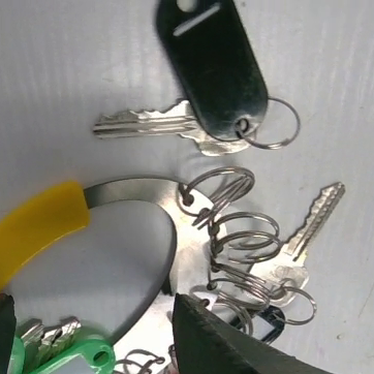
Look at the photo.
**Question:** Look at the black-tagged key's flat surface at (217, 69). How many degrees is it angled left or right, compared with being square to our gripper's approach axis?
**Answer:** Right by 5 deg

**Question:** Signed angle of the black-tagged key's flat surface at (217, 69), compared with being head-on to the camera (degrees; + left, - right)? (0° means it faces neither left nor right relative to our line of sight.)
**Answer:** -19

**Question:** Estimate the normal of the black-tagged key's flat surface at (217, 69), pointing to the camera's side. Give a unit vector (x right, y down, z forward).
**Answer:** [0.26, 0.28, -0.92]

